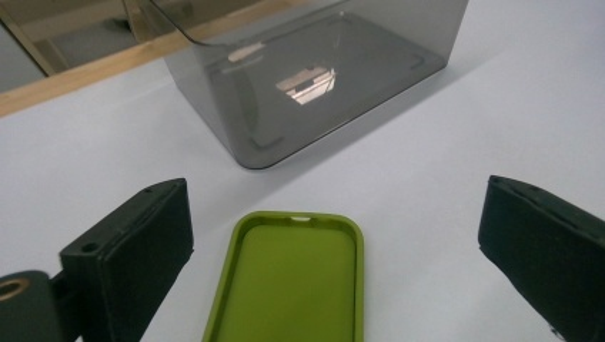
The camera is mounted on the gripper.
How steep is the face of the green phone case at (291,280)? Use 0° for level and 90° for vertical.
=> 1°
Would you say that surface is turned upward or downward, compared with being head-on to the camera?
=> up
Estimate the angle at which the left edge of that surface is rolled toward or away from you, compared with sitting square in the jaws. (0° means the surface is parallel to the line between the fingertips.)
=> away by 4°
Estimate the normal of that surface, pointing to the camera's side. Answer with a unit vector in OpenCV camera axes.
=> [-0.07, -0.63, -0.77]
